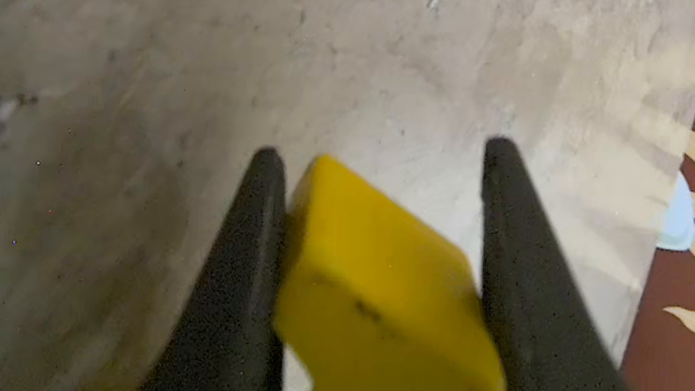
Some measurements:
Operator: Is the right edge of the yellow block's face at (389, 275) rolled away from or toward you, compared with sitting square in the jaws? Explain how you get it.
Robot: Normal (right, down, forward): x=0.52, y=-0.71, z=-0.48
Line between the fingertips: x=1.00, y=0.00, z=-0.02
Result: Away from me
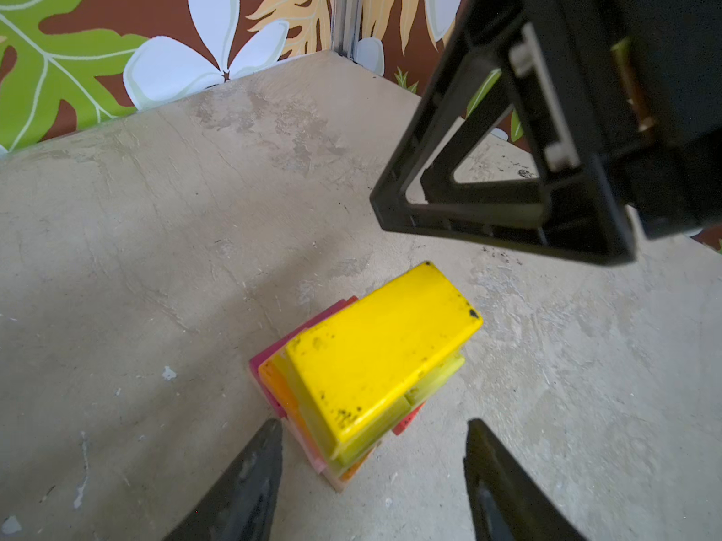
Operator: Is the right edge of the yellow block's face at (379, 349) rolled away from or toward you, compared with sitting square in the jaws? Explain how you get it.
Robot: Normal (right, down, forward): x=0.15, y=-0.58, z=-0.80
Line between the fingertips: x=1.00, y=0.00, z=-0.03
Result: Away from me
